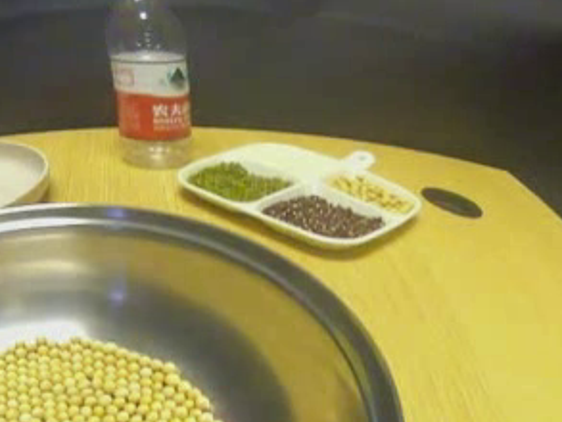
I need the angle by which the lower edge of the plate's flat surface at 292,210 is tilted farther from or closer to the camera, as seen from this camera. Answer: 62° closer
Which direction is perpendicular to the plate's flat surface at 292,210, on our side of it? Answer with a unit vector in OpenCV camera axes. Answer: x=0.07, y=-0.88, z=-0.48
